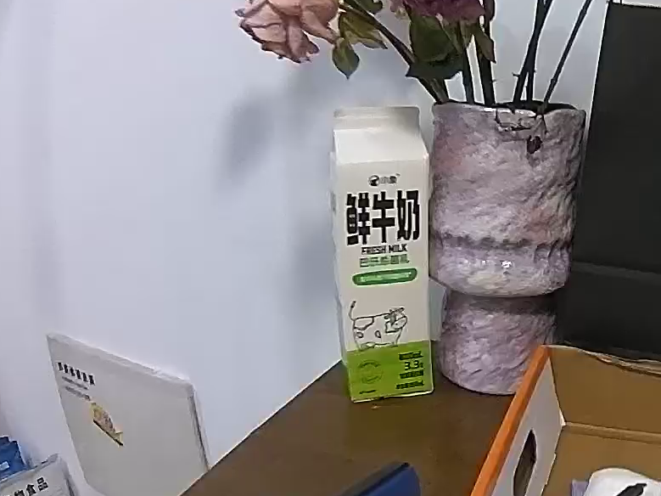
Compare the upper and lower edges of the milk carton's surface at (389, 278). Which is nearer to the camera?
Upper.
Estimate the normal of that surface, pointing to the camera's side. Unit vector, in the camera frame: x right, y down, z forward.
(0.06, 0.25, -0.97)
